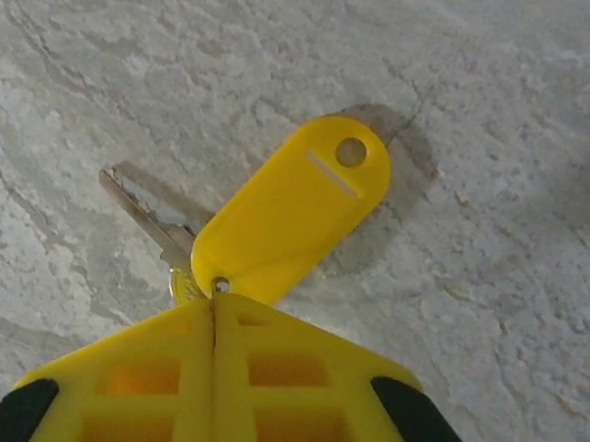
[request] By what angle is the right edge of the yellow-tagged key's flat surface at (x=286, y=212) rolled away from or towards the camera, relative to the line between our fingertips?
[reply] towards by 7°
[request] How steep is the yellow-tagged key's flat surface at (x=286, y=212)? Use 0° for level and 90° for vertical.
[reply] 6°
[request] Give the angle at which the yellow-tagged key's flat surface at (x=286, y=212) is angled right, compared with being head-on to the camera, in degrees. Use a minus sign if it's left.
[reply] 2
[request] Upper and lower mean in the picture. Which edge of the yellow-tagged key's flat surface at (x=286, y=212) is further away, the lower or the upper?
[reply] lower
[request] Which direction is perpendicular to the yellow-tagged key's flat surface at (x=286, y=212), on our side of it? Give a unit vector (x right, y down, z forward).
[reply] [0.04, 0.31, -0.95]
